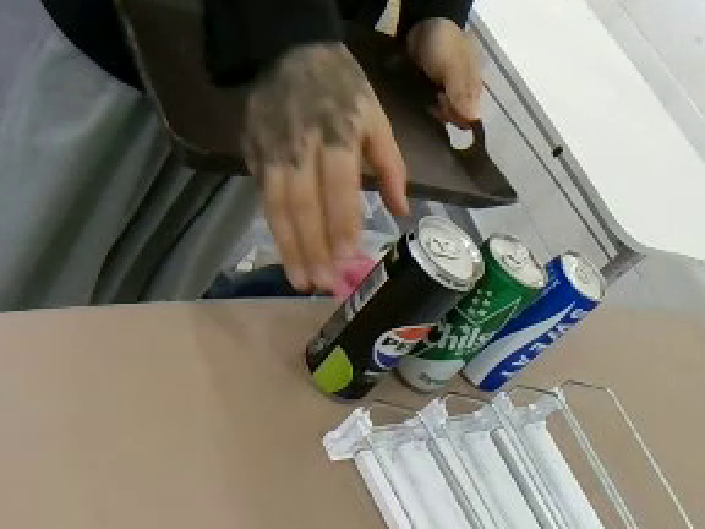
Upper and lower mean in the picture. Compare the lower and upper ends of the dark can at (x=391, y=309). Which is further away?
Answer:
lower
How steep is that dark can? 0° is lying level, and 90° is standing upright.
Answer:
85 degrees
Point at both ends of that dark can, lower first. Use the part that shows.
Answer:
(x=318, y=386) and (x=467, y=235)
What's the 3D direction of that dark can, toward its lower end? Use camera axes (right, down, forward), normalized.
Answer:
[-0.58, 0.64, 0.50]
